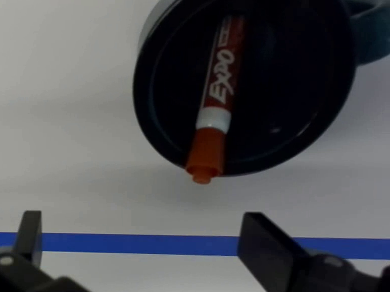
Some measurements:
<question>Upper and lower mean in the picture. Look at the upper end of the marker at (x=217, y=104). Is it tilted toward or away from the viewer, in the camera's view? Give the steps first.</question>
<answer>Ends: upper (x=234, y=15); lower (x=202, y=184)
Axis, lower to upper (right, down, forward): x=0.16, y=-0.90, z=0.40
Result: away</answer>
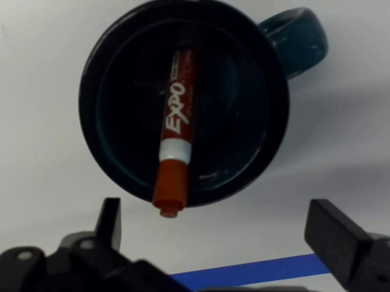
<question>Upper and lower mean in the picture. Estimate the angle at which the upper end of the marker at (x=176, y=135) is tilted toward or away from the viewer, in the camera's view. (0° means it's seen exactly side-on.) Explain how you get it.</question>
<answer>Ends: upper (x=185, y=49); lower (x=167, y=217)
Axis, lower to upper (right, down, forward): x=0.07, y=-0.89, z=0.45
Result: 30 deg away</answer>
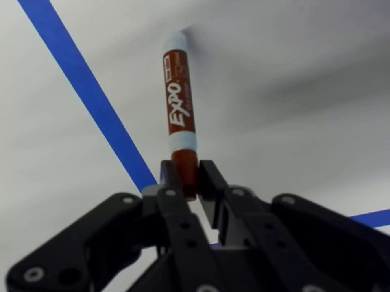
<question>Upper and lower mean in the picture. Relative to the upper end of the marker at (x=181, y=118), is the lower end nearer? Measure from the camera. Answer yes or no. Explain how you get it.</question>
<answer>Ends: lower (x=189, y=201); upper (x=172, y=33)
Axis, upper to lower (right, down, forward): x=0.11, y=0.90, z=-0.43
Result: yes</answer>
